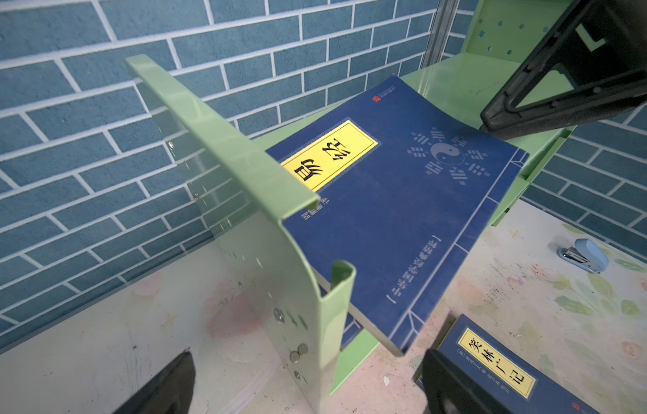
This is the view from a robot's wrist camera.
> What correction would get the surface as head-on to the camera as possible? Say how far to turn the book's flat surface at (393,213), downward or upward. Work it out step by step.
Normal (right, down, forward): (0.05, -0.64, -0.76)
Result: turn it down by 40 deg
